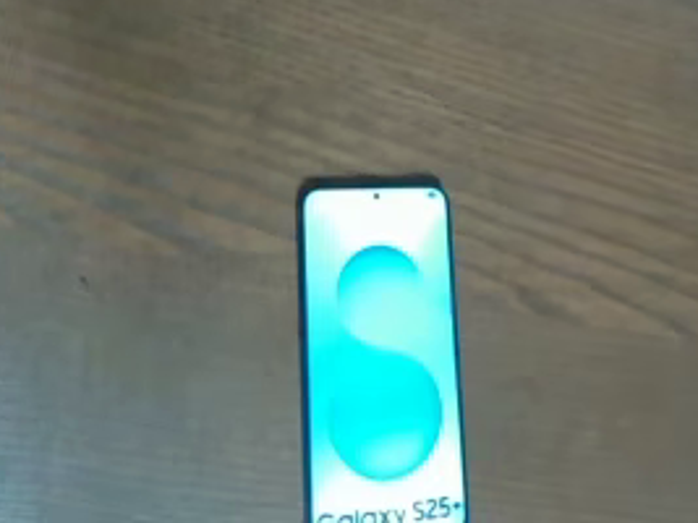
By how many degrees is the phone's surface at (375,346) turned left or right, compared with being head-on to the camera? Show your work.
Normal (right, down, forward): x=0.30, y=0.00, z=-0.96
Result: 19 deg right.
